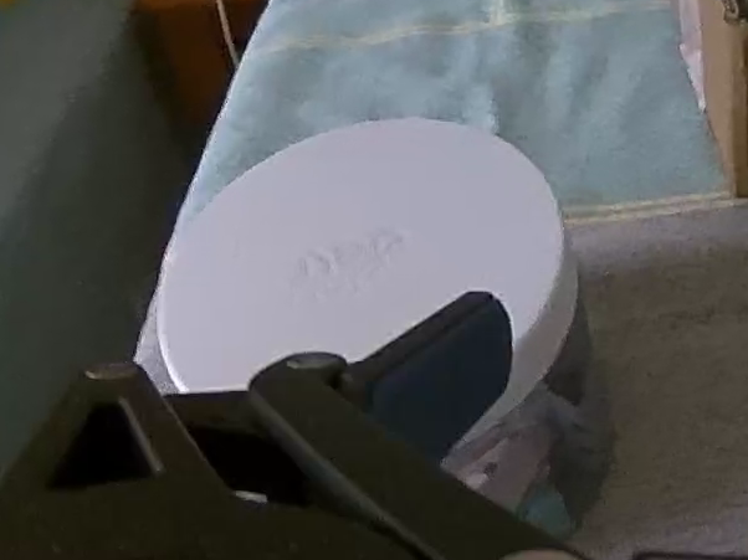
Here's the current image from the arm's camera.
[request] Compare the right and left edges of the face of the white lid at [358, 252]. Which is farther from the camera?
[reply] the left edge
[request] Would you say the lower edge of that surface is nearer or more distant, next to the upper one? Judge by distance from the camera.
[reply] nearer
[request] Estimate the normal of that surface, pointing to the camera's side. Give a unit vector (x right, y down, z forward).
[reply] (-0.29, -0.66, -0.69)
